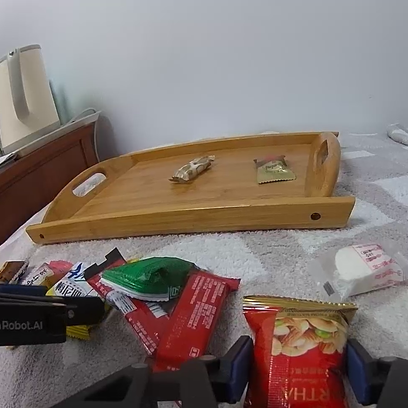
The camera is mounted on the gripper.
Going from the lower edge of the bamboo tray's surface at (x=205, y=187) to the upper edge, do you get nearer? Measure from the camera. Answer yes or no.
No
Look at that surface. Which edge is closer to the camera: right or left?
The right edge
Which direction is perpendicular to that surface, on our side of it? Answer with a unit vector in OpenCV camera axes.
[-0.22, -0.90, -0.38]
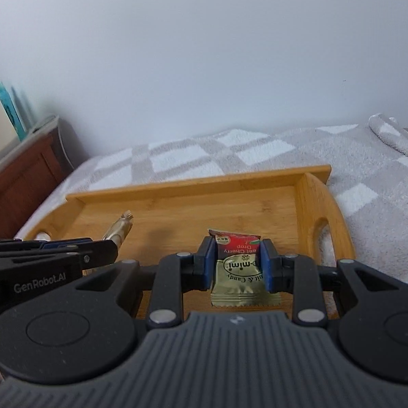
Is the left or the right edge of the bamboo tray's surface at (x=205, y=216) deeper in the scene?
The left edge
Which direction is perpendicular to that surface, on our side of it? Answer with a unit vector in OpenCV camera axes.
[-0.28, -0.74, -0.61]
